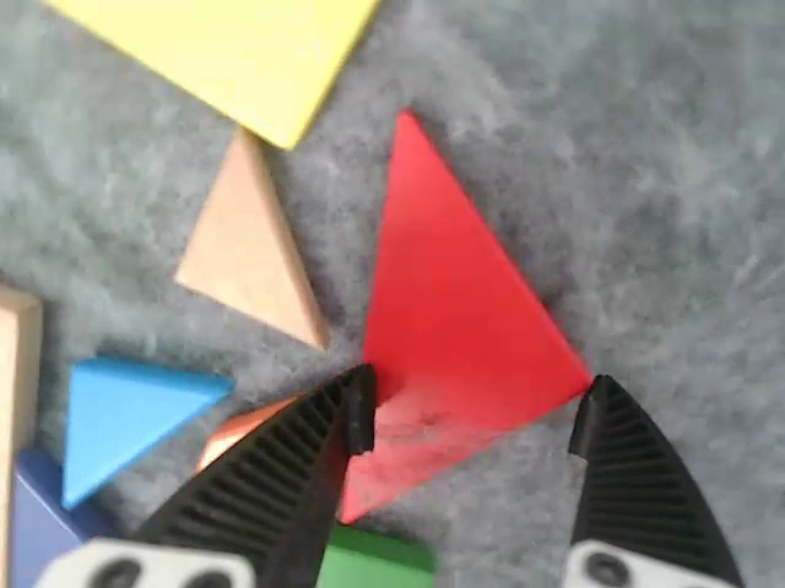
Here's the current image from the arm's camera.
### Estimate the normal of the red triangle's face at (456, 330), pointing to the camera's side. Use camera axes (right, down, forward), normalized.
[-0.16, 0.38, -0.91]

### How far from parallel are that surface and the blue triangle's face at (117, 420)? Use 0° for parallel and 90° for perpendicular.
13 degrees

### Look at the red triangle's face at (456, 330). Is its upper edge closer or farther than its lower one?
Closer

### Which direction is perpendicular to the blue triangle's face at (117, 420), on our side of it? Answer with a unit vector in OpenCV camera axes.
[0.00, 0.23, -0.97]

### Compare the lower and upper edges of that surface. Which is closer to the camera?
Upper

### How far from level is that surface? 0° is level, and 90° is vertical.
5 degrees

